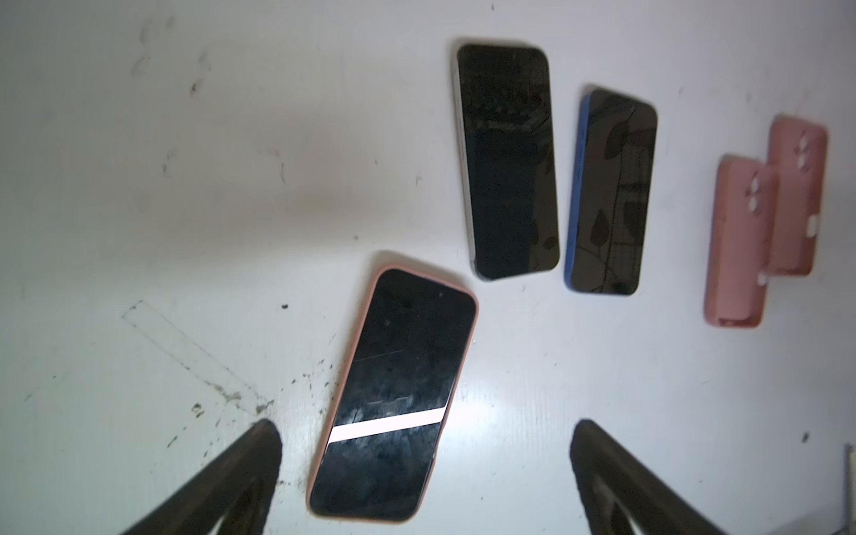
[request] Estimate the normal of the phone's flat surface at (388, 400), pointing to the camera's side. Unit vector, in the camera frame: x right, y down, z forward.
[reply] (0.29, 0.07, -0.95)
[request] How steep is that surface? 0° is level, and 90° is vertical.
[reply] 2 degrees
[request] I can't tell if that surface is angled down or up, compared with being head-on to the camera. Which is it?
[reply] down
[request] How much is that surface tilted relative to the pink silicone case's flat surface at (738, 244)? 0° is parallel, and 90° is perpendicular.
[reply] 2 degrees
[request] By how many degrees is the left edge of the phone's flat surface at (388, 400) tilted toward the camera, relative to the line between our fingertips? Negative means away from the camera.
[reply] 16
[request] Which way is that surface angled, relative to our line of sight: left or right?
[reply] right
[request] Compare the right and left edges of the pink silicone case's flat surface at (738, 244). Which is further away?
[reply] the right edge
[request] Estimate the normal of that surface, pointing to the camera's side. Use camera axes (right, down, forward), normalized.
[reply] (0.30, 0.05, -0.95)
